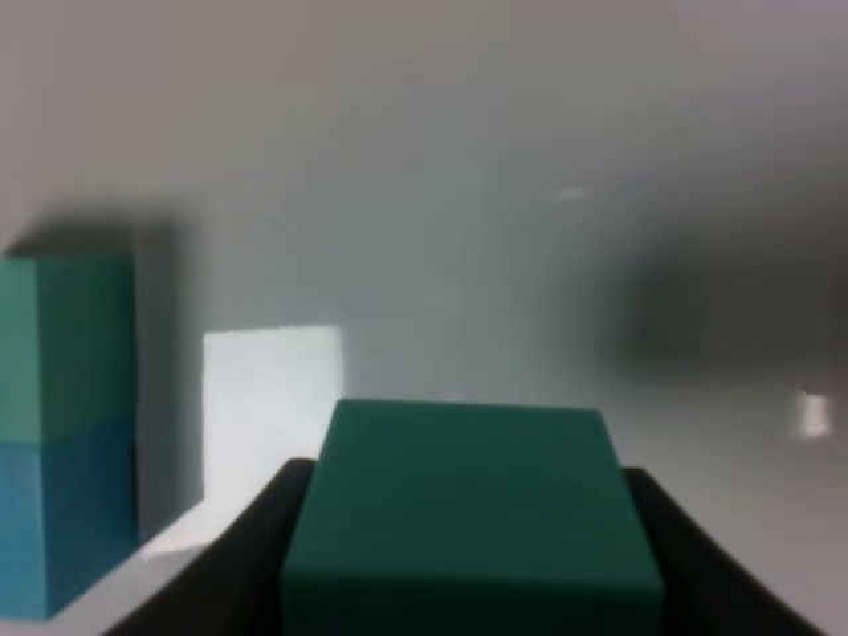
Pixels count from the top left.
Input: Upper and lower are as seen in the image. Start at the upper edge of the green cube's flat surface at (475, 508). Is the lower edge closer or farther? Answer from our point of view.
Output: Closer.
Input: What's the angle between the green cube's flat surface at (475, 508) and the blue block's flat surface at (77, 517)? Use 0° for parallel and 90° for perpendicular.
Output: 85 degrees.
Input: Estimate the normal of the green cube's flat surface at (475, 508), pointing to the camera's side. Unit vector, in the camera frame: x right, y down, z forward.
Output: (0.04, -0.94, -0.35)
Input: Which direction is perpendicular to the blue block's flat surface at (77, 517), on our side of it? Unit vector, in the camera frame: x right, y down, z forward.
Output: (0.99, 0.00, -0.14)
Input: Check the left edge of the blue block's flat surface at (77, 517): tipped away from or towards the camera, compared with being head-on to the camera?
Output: Towards the camera.
